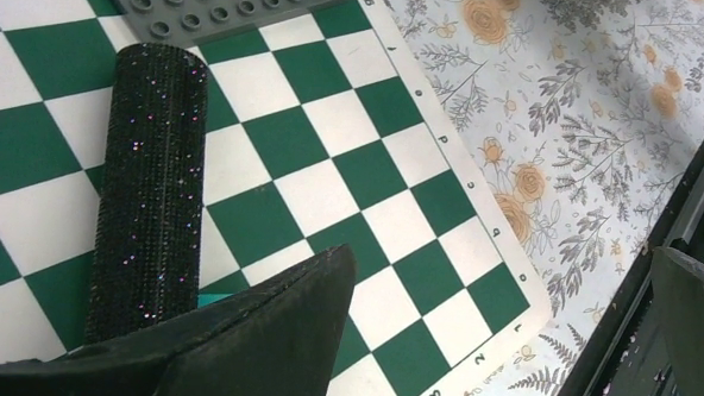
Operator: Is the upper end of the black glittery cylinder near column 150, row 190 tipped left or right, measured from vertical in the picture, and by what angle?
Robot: 5° right.
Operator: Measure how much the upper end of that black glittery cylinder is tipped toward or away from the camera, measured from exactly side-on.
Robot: 19° away.
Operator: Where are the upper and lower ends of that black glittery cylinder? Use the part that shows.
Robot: column 163, row 44 and column 138, row 339
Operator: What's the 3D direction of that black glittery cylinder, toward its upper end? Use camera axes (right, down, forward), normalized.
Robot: x=-0.03, y=-0.95, z=0.30
